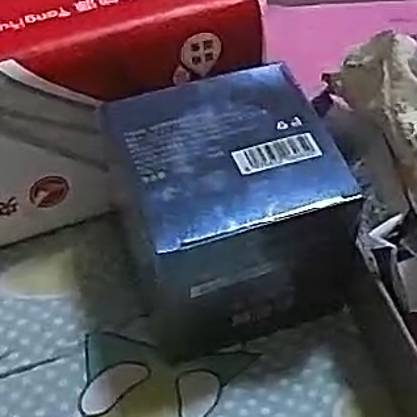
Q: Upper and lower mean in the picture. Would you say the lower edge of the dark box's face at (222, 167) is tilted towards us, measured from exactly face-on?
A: Yes.
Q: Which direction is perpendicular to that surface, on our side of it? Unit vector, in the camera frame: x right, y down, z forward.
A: [0.01, -0.63, -0.78]
